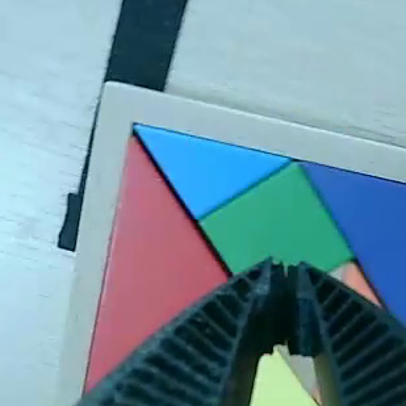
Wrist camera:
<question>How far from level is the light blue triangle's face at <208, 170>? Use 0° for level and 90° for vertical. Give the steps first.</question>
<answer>Normal (right, down, forward): (-0.26, 0.16, -0.95)
Up: (-0.21, 0.20, -0.96)
Result: 4 degrees</answer>
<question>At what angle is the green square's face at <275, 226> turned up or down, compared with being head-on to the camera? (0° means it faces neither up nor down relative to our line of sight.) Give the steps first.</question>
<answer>Normal (right, down, forward): (-0.23, 0.16, -0.96)
Result: down by 12 degrees</answer>
